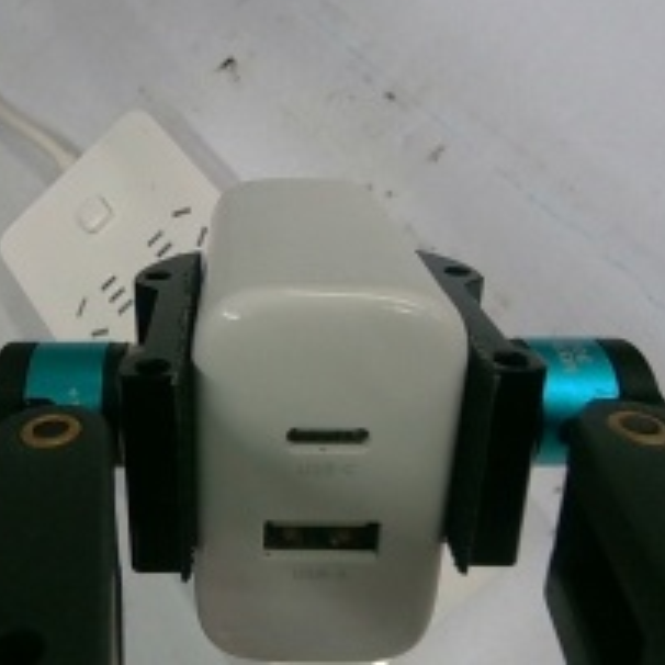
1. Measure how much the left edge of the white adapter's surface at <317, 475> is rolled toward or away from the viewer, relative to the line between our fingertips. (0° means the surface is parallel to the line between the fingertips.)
1 deg away
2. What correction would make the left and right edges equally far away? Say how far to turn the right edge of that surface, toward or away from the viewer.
turn it 7 deg toward the viewer
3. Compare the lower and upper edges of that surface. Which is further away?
lower
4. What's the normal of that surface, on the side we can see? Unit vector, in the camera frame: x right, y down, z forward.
x=0.12, y=0.38, z=-0.92
